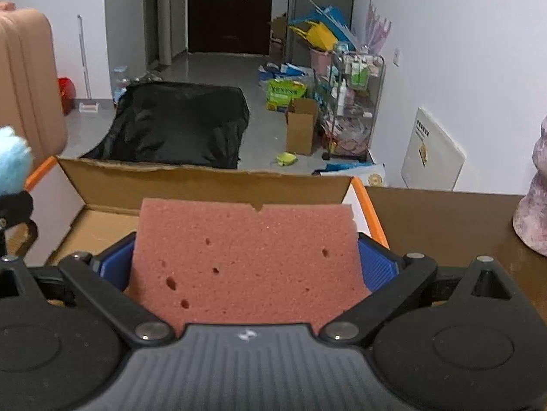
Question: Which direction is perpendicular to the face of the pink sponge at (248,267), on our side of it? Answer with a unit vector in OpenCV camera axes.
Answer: x=0.17, y=-0.52, z=-0.84

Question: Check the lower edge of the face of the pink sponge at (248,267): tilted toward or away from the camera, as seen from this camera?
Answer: toward the camera

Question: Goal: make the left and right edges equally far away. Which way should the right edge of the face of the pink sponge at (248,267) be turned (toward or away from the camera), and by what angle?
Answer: turn it 7 degrees toward the camera

